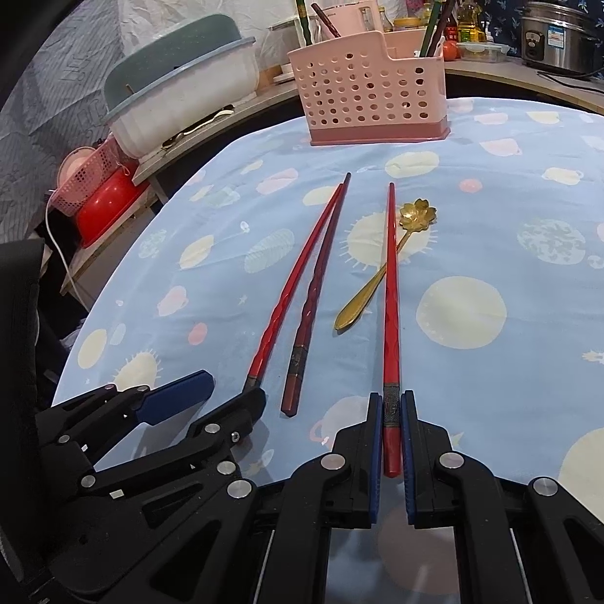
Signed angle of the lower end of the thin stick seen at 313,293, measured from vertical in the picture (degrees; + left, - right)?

14

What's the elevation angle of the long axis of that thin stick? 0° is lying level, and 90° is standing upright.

1°

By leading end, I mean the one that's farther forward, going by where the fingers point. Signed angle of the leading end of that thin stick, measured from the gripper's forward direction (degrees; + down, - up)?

-41

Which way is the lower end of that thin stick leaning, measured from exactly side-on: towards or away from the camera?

towards

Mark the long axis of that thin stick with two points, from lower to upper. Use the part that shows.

288,416 and 349,172

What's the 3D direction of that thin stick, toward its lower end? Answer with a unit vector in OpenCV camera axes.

(-0.21, 0.78, -0.59)

